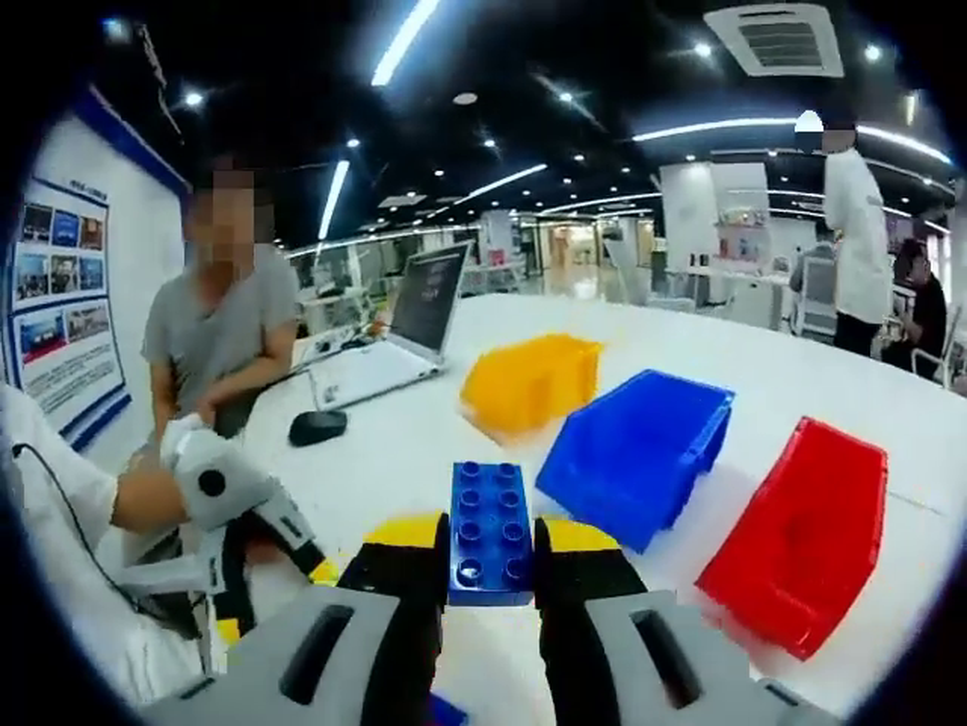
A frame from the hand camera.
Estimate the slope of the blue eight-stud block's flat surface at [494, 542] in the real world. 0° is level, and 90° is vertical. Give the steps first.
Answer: Normal (right, down, forward): x=0.07, y=-0.86, z=-0.50
Up: x=-0.13, y=-0.94, z=-0.32
Result: 16°
